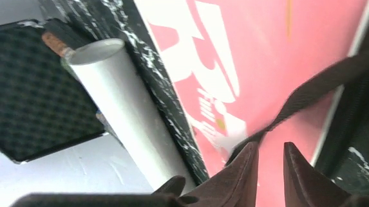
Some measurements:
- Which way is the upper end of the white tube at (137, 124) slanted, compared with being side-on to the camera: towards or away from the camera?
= towards the camera
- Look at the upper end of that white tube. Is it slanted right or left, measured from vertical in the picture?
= left
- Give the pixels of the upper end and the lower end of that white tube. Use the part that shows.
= (88, 44) and (180, 195)
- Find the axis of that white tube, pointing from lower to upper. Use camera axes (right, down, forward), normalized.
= (-0.31, -0.77, -0.56)
